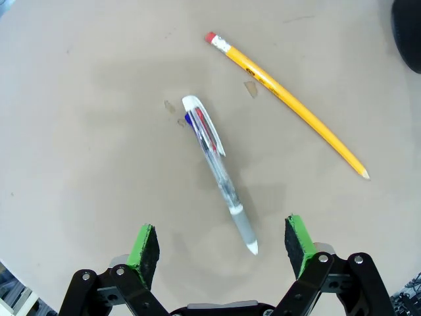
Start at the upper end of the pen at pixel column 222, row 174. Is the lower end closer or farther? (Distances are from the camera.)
Farther
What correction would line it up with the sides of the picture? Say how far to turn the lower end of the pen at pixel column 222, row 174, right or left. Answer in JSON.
{"turn": "left", "degrees": 22}
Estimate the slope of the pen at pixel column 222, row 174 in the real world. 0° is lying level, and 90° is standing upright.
1°
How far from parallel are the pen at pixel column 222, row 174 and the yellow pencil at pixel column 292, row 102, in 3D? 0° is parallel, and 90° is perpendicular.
32°
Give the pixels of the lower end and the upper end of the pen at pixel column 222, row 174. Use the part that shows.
column 254, row 255 and column 189, row 95
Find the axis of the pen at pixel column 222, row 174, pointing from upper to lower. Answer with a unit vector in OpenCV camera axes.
x=0.37, y=0.88, z=0.29
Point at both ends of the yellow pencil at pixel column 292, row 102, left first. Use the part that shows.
column 206, row 35 and column 368, row 179
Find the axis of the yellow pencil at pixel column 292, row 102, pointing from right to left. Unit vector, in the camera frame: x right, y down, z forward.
x=-0.81, y=-0.54, z=-0.23
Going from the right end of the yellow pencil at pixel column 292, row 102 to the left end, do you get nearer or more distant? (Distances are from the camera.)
Nearer
